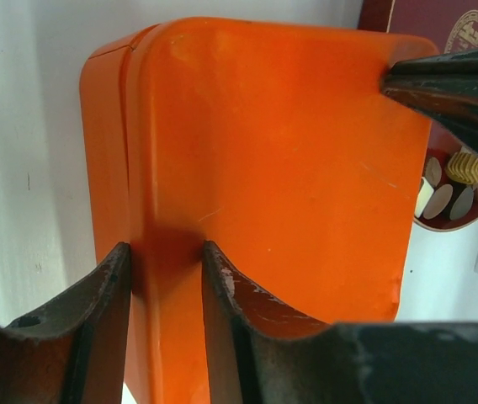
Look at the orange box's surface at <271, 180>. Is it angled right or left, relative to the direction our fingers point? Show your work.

Normal (right, down, forward): [0.62, 0.27, -0.73]
Fingers: [-0.12, -0.77, 0.63]
Result: right

